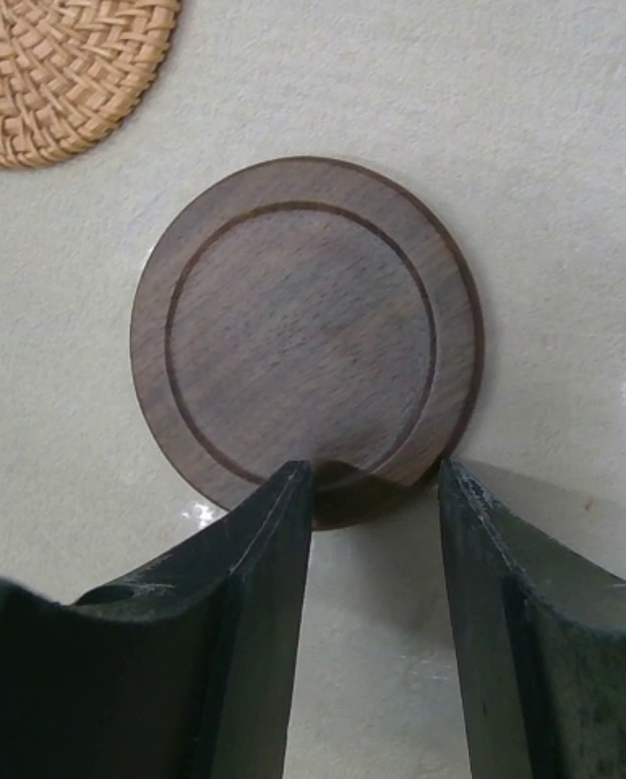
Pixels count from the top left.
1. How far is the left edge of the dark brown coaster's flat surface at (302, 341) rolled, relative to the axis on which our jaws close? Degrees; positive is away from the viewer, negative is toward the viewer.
13
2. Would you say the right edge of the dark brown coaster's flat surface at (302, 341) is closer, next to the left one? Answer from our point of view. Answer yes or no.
Yes
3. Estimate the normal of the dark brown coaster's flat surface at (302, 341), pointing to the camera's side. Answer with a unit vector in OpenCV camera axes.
(-0.33, 0.03, -0.94)
